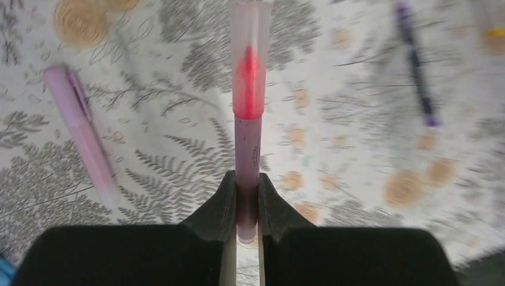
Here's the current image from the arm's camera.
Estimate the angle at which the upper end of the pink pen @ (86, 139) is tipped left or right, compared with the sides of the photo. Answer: 22° left
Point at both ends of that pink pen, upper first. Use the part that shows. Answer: (55, 66) and (113, 205)
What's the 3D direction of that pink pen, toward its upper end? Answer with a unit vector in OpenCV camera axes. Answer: [-0.25, -0.95, -0.20]
